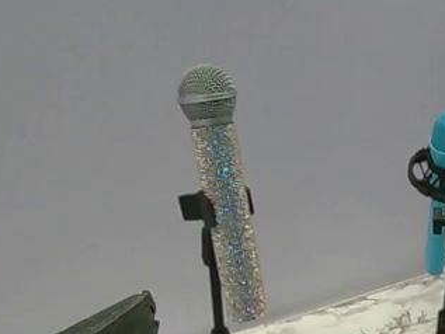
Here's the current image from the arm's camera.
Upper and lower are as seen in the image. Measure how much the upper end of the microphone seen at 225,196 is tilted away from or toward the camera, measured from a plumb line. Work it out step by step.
Ends: upper 201,65; lower 249,320
Axis, lower to upper (right, down, forward): [-0.17, -0.97, -0.16]
Up: [-0.06, -0.95, -0.32]
Result: Away by 9 degrees.
